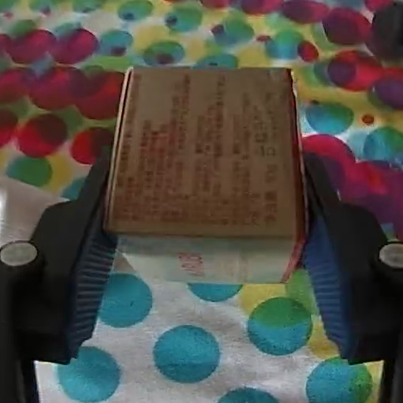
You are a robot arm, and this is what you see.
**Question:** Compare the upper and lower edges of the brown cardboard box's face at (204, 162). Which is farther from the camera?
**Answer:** The upper edge

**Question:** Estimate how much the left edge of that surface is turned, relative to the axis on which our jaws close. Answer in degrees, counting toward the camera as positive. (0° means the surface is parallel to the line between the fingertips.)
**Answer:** -3

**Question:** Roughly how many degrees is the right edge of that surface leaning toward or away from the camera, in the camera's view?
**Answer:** Toward the camera by 2 degrees

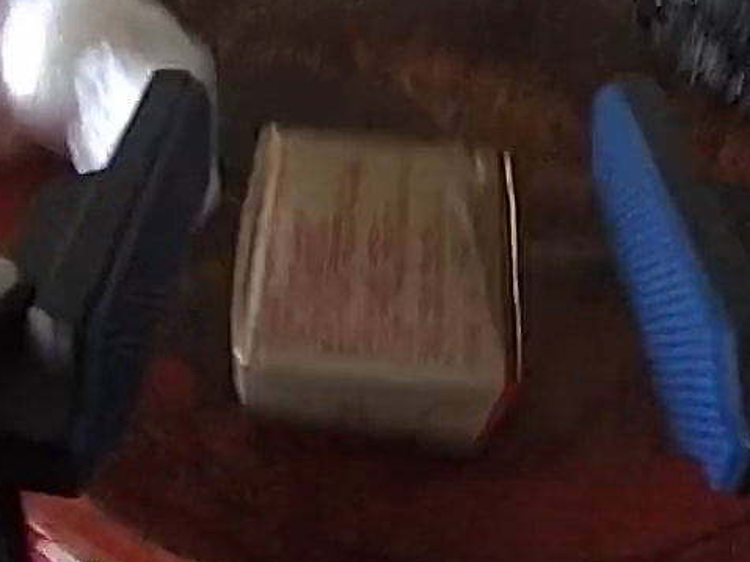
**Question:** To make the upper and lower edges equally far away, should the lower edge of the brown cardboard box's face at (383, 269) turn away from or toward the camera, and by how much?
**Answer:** Turn it away from the camera by 26 degrees

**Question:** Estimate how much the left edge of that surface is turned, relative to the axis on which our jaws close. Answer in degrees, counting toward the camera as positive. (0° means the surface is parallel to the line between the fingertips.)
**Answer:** 4

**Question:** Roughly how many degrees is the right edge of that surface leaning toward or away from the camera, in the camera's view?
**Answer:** Away from the camera by 4 degrees

